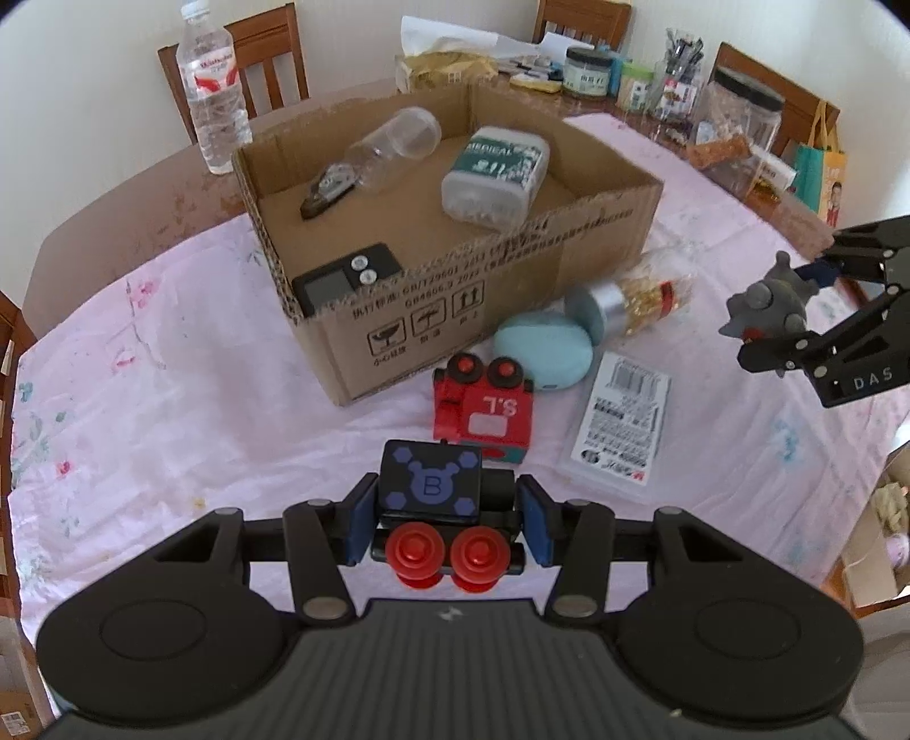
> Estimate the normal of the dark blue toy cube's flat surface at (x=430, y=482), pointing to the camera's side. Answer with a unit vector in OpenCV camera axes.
(-0.02, -0.59, -0.81)
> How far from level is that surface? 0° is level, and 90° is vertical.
3 degrees
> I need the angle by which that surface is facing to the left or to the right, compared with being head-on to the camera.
Left by 4 degrees
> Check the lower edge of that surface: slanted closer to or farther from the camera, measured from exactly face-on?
Closer
